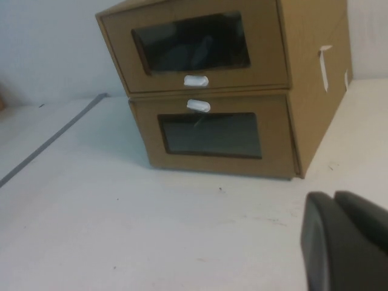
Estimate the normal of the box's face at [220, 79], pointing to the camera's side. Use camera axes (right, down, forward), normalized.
[-0.49, 0.56, -0.67]
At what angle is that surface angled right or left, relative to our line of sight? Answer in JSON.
{"direction": "left", "degrees": 29}
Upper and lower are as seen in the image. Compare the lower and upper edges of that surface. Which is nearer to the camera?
Upper
